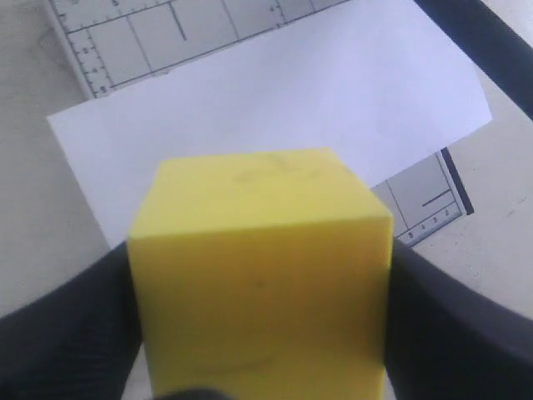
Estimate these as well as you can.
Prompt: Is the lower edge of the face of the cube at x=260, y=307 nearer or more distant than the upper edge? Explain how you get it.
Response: Normal (right, down, forward): x=0.12, y=0.32, z=-0.94
Result: More distant

